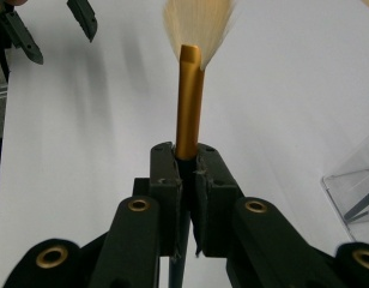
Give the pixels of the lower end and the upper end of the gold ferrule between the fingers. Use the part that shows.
[186, 159] and [193, 46]
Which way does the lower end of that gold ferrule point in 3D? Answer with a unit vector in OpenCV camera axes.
[-0.05, 0.90, 0.43]
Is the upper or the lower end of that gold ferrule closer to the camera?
the upper end
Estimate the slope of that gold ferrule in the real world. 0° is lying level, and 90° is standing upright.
58 degrees
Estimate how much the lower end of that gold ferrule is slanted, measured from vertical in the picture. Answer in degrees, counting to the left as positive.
4
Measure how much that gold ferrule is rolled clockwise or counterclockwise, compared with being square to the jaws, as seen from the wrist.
0 degrees
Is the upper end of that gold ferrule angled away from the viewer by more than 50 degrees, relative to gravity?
no
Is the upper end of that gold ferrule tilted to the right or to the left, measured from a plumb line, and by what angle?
1 degree to the right
